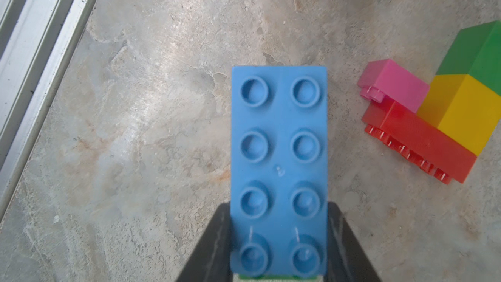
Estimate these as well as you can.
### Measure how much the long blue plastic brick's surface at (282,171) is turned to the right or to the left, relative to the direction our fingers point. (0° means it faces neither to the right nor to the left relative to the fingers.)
4° left

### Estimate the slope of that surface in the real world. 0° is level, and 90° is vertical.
8°

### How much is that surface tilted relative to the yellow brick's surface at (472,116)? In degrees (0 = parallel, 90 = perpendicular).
8°

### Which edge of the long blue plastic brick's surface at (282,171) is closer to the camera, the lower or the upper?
upper

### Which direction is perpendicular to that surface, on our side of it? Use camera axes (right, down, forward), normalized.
[-0.17, 0.16, -0.97]

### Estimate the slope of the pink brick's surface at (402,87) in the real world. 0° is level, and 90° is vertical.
2°

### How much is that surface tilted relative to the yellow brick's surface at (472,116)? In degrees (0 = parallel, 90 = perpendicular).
6°

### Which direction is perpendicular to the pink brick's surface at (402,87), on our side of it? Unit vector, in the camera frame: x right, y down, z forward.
[-0.04, 0.18, -0.98]

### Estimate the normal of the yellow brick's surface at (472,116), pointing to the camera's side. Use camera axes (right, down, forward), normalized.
[-0.09, 0.27, -0.96]

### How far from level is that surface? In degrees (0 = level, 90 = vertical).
5°

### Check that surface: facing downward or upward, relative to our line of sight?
down

